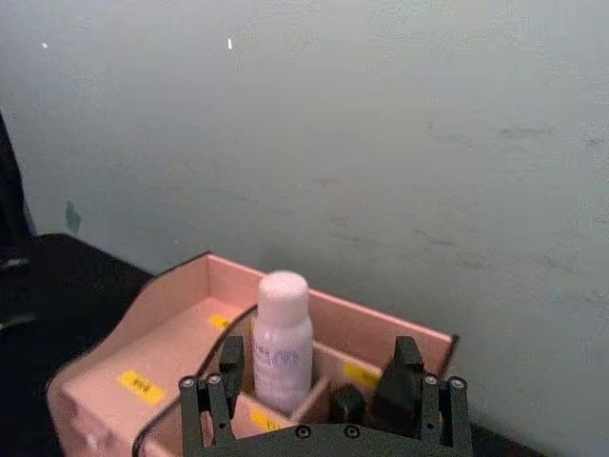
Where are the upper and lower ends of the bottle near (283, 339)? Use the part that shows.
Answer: (283, 271) and (284, 414)
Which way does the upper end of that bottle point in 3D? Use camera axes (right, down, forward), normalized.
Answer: x=0.01, y=-0.97, z=-0.25
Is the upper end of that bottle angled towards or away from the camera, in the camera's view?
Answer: Towards.
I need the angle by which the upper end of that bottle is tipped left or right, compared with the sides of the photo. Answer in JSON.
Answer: {"direction": "left", "degrees": 1}
